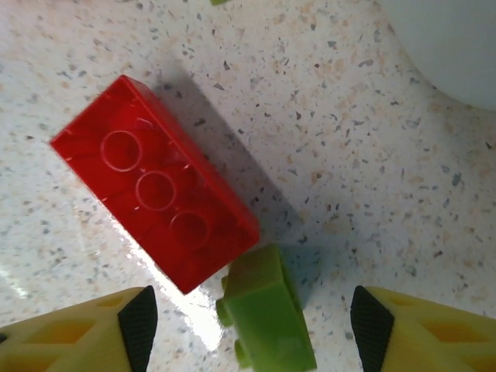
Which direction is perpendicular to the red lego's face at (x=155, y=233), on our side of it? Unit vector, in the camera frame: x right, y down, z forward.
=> (-0.05, 0.14, -0.99)
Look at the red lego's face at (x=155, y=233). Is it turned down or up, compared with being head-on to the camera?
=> Down.
